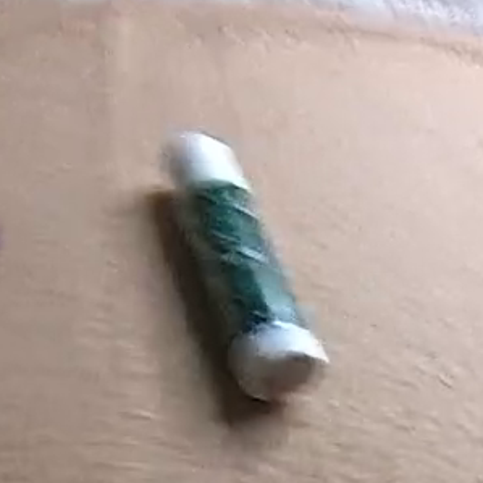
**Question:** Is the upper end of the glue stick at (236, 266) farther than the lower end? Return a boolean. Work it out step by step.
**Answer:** Ends: upper (184, 132); lower (286, 403)
Axis, lower to upper (right, down, forward): (-0.26, -0.69, 0.67)
Result: True

